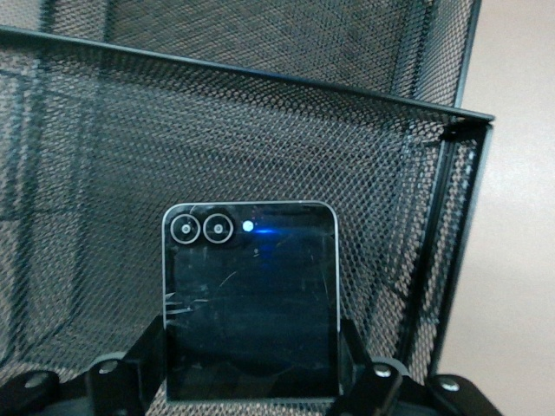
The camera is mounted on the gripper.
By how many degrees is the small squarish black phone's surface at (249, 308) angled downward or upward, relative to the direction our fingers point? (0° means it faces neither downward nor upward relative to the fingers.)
Upward by 8 degrees.

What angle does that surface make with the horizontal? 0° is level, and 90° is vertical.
6 degrees.

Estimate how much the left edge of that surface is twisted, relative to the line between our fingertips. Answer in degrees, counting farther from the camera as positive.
-1

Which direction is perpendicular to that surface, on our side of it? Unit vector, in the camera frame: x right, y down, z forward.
(0.01, -0.02, -1.00)

